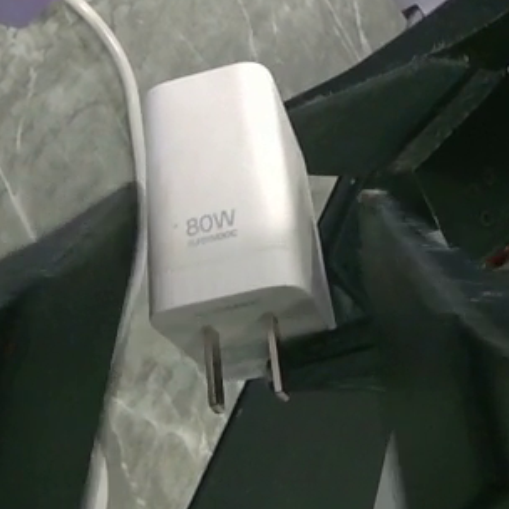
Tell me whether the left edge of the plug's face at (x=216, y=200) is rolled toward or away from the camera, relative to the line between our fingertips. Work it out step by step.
Normal (right, down, forward): [-0.24, -0.38, -0.90]
Line between the fingertips: [1.00, 0.02, -0.04]
Result: away
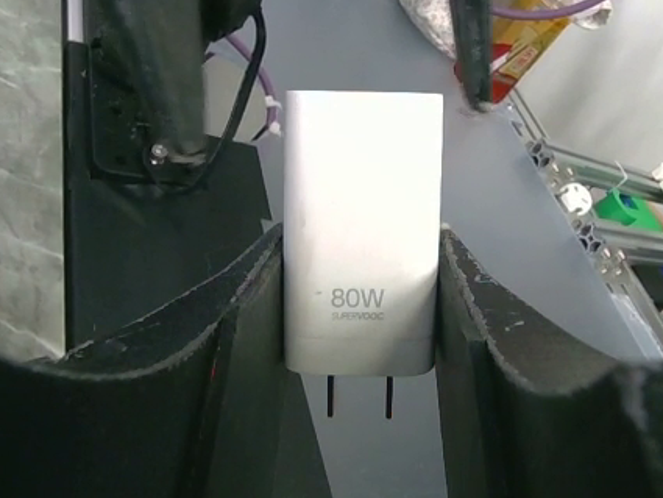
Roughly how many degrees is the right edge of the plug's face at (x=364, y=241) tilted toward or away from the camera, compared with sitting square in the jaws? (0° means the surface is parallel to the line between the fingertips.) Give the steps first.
Normal (right, down, forward): [-0.07, 0.19, -0.98]
Line between the fingertips: [0.99, 0.02, -0.10]
Result: away by 2°
